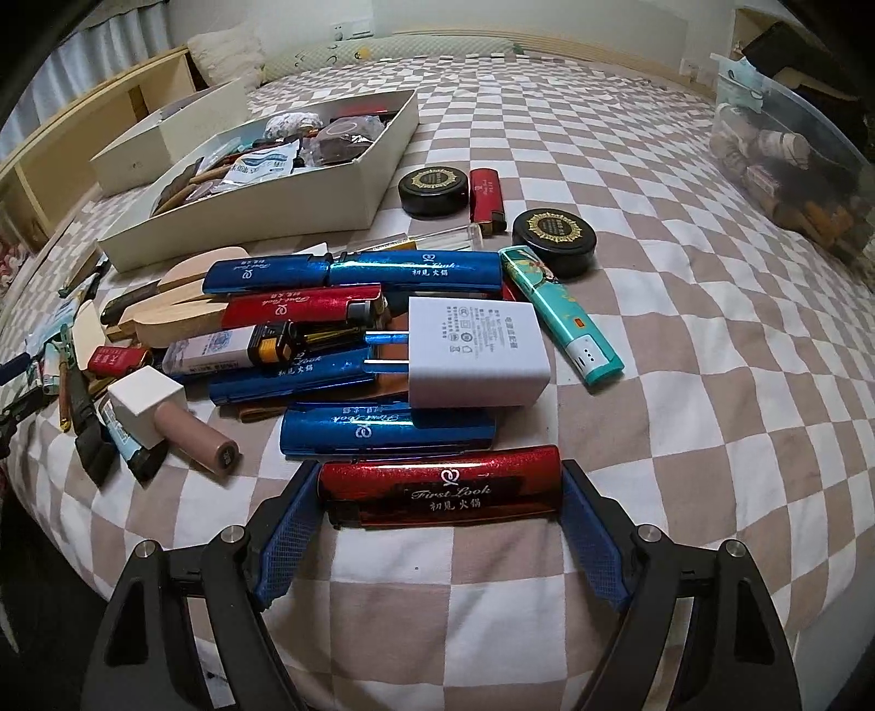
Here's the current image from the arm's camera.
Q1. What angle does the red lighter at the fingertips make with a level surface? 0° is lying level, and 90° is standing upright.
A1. 0 degrees.

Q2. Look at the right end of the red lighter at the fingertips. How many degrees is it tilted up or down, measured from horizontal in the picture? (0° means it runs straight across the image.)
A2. 5 degrees up.

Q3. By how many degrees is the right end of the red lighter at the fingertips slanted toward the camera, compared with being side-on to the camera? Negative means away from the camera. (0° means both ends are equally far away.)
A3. 2

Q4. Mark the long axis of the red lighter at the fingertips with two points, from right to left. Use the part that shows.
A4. 562,476 and 319,499

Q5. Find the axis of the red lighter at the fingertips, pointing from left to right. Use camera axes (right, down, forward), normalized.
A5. x=0.99, y=-0.10, z=-0.01

